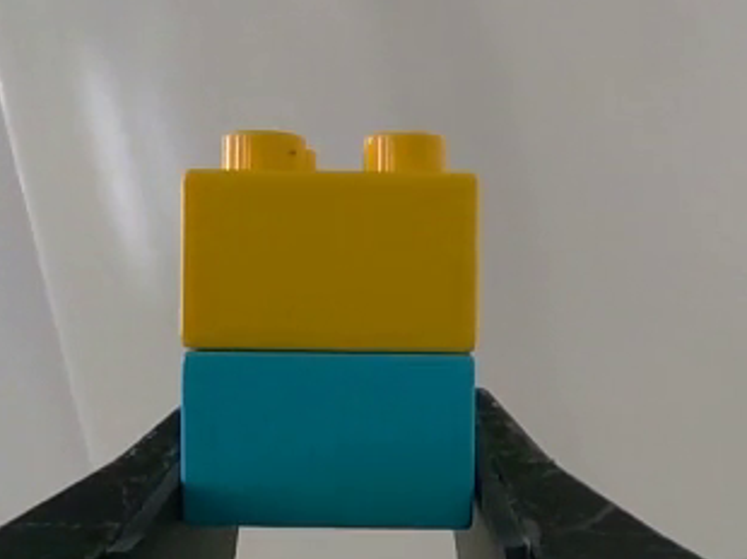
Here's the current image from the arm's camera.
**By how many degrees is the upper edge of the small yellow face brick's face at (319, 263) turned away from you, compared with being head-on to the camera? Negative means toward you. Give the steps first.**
Normal (right, down, forward): [0.04, -0.09, -1.00]
Result: 6

